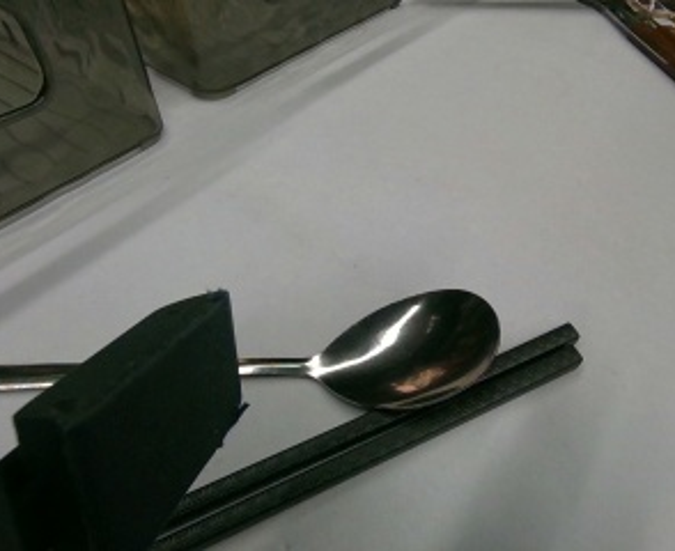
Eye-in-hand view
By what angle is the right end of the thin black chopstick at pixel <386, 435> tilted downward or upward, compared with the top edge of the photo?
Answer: 24° up
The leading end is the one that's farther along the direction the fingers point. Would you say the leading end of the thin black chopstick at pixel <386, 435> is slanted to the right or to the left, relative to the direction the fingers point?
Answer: Right
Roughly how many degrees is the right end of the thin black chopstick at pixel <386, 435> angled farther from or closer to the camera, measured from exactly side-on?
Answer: 13° farther
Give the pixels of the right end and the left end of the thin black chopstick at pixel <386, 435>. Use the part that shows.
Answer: <582, 346> and <152, 539>
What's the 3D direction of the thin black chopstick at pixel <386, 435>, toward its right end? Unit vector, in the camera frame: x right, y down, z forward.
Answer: [0.94, -0.29, 0.20]
